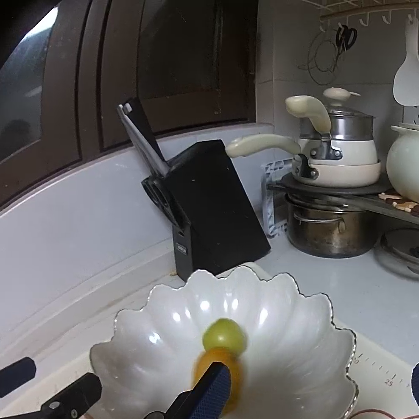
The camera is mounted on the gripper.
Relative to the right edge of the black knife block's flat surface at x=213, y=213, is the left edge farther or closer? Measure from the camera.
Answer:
closer
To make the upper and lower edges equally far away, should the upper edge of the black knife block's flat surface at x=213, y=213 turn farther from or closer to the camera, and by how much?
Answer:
turn it 12° farther from the camera
